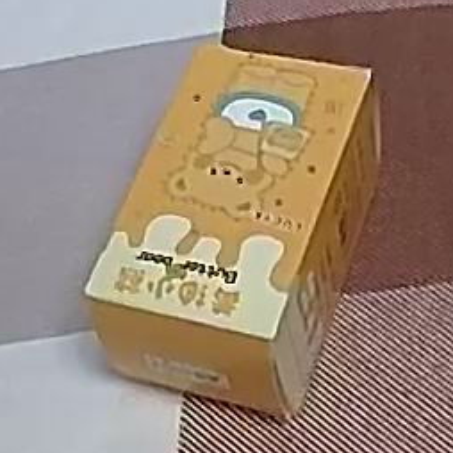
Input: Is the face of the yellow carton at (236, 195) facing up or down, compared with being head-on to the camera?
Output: up
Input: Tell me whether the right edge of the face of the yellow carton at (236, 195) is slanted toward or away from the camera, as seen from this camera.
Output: toward
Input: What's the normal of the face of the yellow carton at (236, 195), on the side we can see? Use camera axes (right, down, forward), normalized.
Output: [-0.13, -0.54, -0.83]
